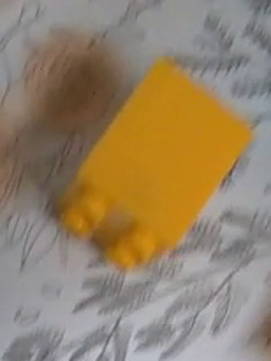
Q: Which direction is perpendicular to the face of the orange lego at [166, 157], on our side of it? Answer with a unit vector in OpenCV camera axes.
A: x=0.26, y=-0.28, z=-0.92
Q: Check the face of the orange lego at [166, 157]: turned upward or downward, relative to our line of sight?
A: Upward
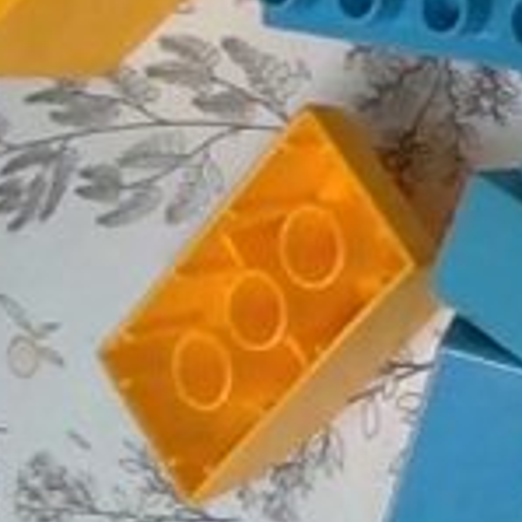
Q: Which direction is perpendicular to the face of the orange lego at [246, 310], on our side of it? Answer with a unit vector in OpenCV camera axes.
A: x=-0.69, y=0.16, z=-0.70
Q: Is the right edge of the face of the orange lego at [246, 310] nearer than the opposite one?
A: Yes
